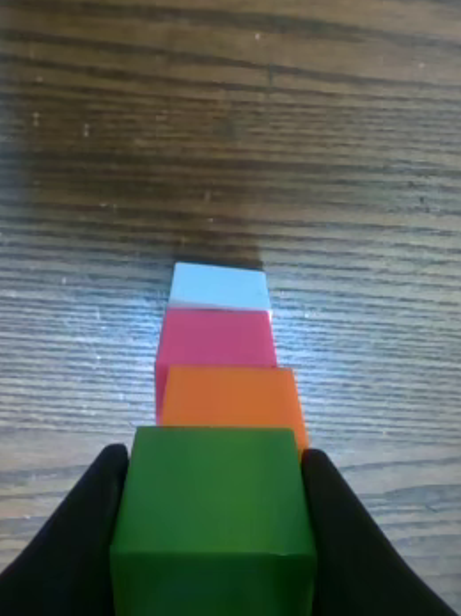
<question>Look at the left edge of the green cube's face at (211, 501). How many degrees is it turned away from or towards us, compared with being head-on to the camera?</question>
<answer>towards by 1 degree</answer>
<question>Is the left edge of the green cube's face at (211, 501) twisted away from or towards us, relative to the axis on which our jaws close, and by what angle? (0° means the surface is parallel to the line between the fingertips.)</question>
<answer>away by 1 degree</answer>
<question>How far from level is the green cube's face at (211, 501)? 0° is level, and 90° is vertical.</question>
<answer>81 degrees</answer>
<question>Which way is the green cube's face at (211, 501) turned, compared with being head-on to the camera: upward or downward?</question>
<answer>up</answer>
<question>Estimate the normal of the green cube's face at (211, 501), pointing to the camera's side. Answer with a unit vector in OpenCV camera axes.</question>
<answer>[0.02, -0.84, -0.54]</answer>
